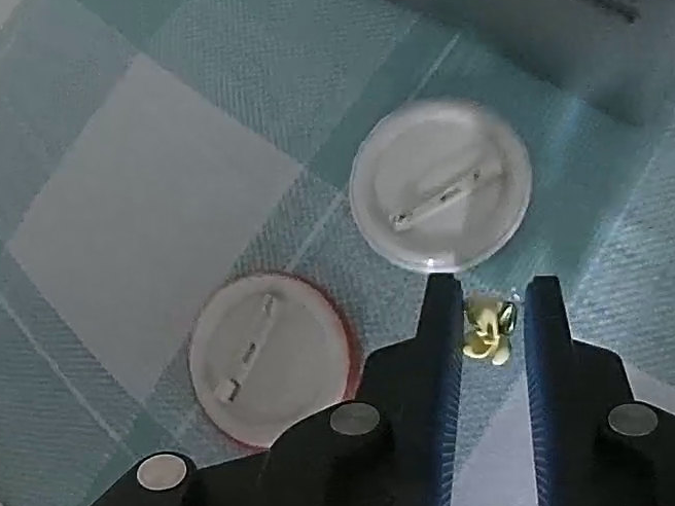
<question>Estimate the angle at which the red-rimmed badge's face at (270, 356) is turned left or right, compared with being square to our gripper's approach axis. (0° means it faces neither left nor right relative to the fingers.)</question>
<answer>Left by 5°.</answer>
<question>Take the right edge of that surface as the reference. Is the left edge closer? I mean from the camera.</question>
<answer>No.</answer>
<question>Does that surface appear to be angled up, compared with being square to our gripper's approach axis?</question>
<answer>Yes.</answer>
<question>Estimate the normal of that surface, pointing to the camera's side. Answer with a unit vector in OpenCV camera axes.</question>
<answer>[-0.30, -0.22, -0.93]</answer>
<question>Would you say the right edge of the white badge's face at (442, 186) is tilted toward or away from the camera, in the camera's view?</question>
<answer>Toward.</answer>
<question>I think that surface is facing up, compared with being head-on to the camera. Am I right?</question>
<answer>Yes.</answer>
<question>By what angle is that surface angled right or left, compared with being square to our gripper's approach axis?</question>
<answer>Left by 6°.</answer>
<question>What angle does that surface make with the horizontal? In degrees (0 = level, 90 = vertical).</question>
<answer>1°.</answer>
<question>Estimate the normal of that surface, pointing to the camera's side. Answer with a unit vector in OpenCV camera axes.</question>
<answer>[-0.31, -0.23, -0.92]</answer>
